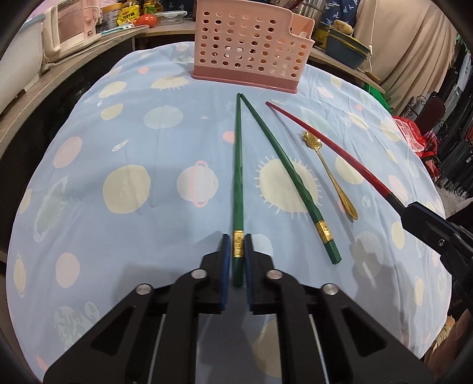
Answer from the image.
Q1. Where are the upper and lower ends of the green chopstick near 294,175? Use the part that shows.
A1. 240,93 and 338,263

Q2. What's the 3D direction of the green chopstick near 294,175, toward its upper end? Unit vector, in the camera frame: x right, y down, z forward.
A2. (-0.33, -0.83, 0.45)

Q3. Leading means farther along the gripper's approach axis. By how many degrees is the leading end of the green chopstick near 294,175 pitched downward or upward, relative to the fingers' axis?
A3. 46 deg up

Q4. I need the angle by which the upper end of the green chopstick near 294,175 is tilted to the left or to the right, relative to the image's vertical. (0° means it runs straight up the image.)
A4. 30 deg left

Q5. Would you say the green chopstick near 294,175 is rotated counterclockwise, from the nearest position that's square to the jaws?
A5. Yes

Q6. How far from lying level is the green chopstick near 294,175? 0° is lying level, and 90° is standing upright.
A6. 1 deg

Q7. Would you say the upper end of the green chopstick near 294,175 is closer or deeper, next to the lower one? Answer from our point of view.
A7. Deeper

